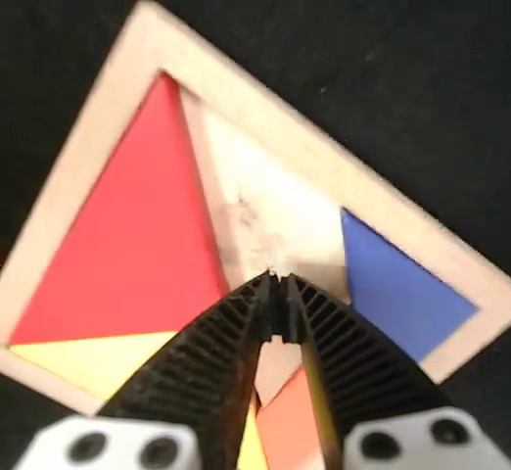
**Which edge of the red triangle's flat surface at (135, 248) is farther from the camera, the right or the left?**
left

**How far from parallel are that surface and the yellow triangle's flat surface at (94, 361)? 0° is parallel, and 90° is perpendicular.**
1 degree

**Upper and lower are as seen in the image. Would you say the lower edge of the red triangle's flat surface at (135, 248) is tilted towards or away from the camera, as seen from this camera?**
away

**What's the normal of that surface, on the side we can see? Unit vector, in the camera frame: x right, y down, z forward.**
[-0.14, 0.44, -0.88]

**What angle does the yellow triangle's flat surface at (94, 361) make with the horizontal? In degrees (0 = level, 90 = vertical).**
2 degrees

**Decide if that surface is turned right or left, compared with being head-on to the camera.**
left

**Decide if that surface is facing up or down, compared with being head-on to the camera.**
down

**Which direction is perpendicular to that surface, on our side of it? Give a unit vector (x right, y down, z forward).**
[-0.13, 0.46, -0.88]

